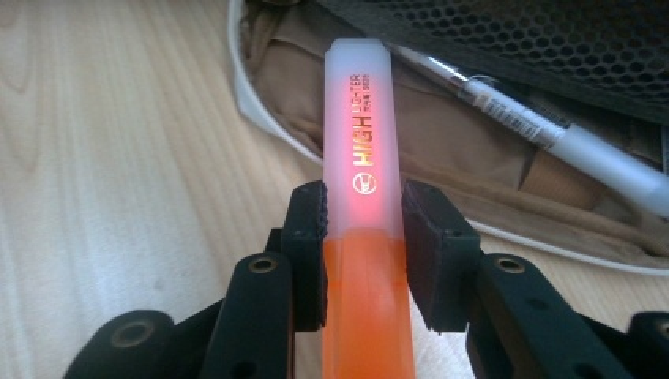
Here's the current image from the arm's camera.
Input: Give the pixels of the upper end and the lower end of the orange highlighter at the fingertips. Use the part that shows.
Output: (356, 38) and (370, 378)
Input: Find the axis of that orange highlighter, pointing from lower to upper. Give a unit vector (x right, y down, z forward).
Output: x=0.00, y=-0.89, z=0.45
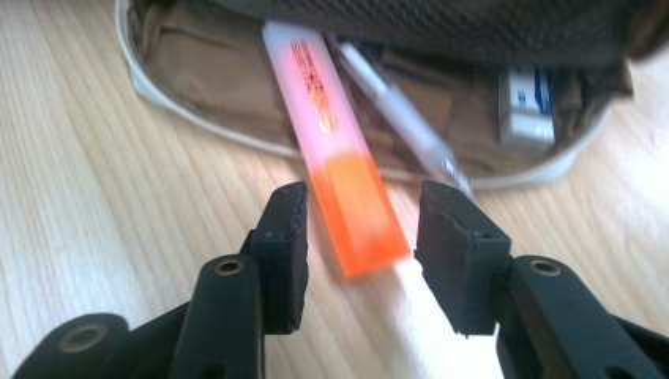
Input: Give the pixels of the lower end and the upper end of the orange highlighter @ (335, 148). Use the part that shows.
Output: (379, 269) and (287, 16)
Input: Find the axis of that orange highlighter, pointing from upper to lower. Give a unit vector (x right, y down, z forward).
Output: x=0.31, y=0.90, z=-0.32
